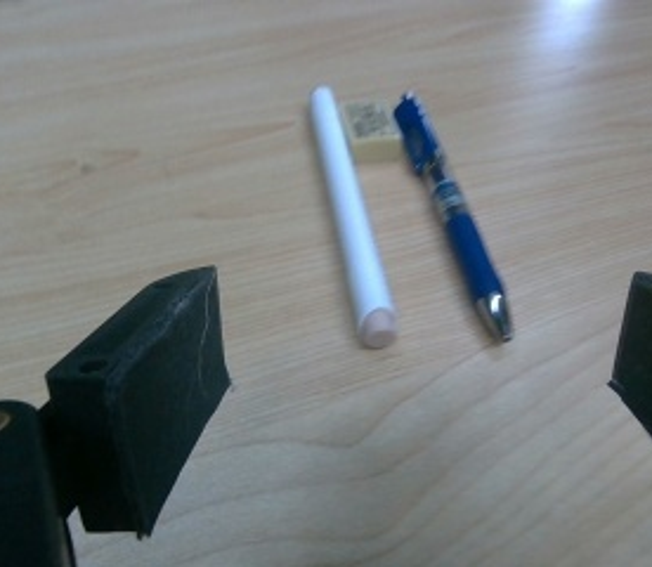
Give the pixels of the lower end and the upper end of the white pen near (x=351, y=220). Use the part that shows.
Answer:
(x=383, y=346) and (x=317, y=86)
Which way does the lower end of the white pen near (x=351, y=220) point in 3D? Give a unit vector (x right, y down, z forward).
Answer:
(0.14, 0.74, -0.65)
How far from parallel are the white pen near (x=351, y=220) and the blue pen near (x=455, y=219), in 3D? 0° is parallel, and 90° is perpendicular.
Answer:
0°.
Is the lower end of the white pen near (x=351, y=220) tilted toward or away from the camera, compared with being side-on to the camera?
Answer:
Toward.
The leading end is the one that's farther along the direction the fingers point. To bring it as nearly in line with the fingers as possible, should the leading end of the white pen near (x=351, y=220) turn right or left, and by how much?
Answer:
Turn it right by 13°.
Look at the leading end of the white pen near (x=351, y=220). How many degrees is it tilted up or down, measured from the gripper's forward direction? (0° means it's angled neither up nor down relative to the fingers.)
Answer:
Up by 32°.
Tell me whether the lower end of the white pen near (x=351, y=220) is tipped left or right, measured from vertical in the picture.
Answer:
Right.
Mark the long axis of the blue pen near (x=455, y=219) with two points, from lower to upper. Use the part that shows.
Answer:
(x=509, y=340) and (x=400, y=96)
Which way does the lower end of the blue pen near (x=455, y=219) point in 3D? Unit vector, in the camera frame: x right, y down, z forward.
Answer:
(0.14, 0.75, -0.65)
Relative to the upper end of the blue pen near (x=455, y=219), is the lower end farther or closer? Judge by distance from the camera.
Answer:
Closer.
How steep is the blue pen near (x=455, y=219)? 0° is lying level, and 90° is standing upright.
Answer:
0°.
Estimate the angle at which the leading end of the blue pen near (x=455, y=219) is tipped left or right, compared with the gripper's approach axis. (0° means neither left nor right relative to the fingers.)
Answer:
Left by 13°.
